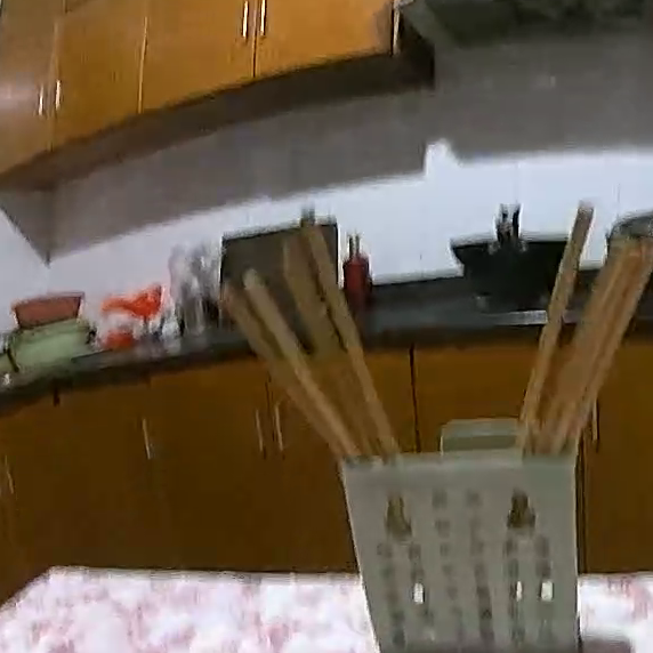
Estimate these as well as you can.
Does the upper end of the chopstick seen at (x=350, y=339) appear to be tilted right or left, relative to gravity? left
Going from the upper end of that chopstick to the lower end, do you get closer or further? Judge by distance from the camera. further
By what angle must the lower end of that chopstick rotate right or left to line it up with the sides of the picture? turn it 20° left
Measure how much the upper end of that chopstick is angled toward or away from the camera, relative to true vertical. 4° toward
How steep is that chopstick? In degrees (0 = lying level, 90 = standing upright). 74°
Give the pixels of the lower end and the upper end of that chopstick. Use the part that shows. (x=394, y=456) and (x=310, y=221)
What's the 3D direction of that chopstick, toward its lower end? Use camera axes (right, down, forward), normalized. x=0.36, y=0.93, z=0.11
